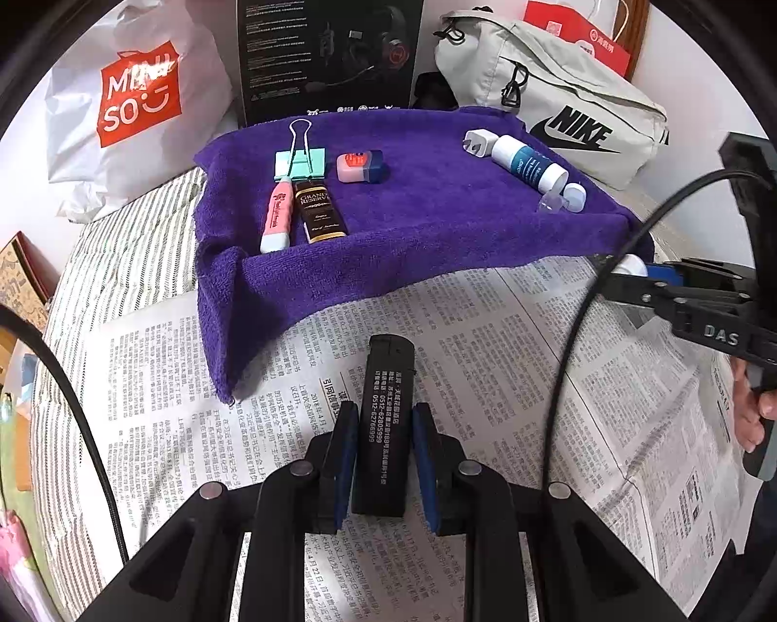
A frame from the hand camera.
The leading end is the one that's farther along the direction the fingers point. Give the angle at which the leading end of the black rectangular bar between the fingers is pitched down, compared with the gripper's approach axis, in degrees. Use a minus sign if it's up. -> -48
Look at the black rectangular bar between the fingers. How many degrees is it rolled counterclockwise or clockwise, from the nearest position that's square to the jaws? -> clockwise by 6 degrees
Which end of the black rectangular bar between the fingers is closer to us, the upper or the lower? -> the lower end
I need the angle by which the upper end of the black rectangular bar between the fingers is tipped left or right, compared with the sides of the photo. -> right by 5 degrees
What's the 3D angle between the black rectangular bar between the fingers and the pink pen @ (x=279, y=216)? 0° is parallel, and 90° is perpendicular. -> 15 degrees
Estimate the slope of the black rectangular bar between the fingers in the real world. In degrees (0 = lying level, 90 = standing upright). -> 5 degrees
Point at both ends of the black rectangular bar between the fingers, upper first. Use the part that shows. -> (x=393, y=334) and (x=378, y=516)
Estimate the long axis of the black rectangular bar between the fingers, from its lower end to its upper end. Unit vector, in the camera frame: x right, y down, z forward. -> (0.07, -0.85, 0.53)
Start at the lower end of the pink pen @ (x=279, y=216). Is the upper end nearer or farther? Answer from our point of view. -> farther
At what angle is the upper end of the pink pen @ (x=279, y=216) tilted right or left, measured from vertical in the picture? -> right by 8 degrees
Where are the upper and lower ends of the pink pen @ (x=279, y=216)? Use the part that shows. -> (x=285, y=178) and (x=274, y=254)
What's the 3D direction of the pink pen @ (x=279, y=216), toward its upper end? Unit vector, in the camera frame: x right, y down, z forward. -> (-0.18, -0.81, 0.55)
